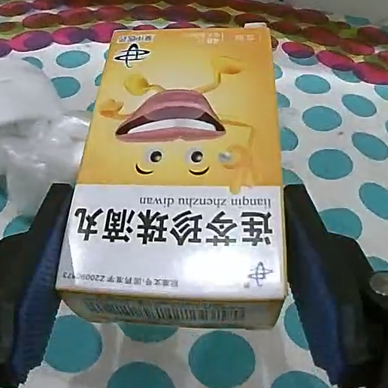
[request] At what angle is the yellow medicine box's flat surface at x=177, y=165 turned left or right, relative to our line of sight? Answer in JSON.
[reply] {"direction": "left", "degrees": 7}
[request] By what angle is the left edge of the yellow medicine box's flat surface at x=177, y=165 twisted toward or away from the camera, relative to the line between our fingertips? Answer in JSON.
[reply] {"direction": "away", "degrees": 6}
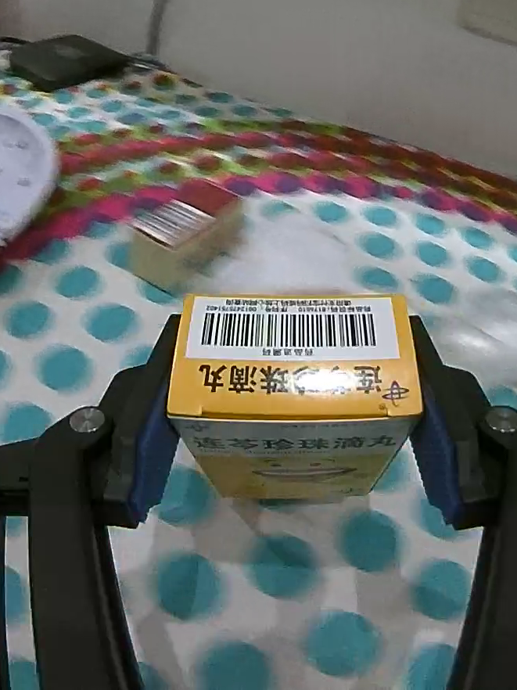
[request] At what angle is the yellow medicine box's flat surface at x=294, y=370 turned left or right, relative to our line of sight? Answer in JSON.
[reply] {"direction": "none", "degrees": 0}
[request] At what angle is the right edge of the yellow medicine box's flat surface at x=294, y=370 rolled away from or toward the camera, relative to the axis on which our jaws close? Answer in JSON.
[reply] {"direction": "none", "degrees": 0}
